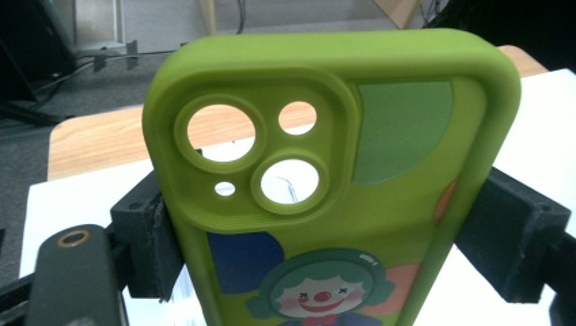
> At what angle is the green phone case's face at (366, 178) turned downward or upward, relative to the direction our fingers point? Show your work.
Normal (right, down, forward): x=0.08, y=0.52, z=-0.85
Fingers: x=0.00, y=-0.30, z=0.95
Result: 14 deg downward
